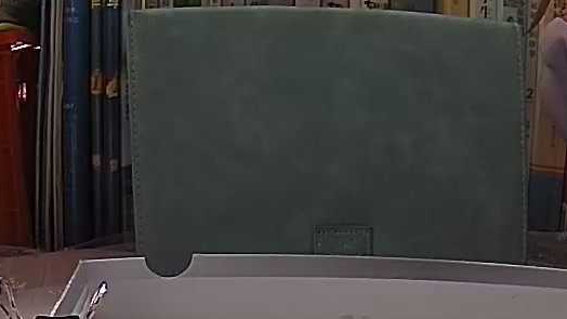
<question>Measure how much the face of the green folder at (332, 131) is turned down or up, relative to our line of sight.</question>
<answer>7 degrees up</answer>
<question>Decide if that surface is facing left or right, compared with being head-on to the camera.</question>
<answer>Right</answer>
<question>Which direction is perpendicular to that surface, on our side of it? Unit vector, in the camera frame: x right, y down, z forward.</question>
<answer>x=0.14, y=-0.09, z=-0.99</answer>
